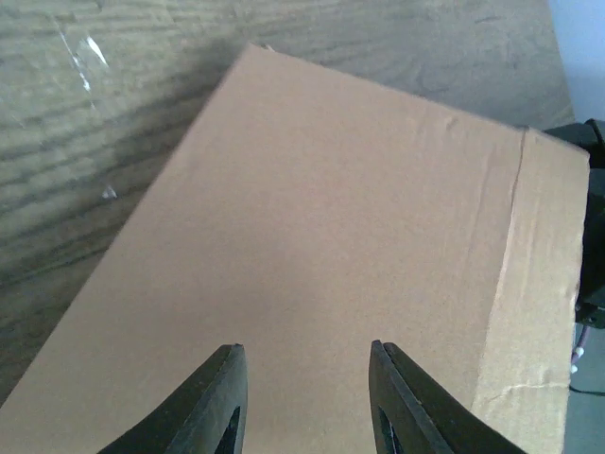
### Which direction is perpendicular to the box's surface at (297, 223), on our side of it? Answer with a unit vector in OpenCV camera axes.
x=0.02, y=-0.35, z=-0.94

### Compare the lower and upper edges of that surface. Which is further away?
Upper.

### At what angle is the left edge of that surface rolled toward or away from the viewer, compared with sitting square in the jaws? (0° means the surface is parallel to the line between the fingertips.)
Toward by 2°.

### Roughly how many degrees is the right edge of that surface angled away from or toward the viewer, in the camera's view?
0°.

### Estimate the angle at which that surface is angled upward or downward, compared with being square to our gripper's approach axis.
Up by 45°.

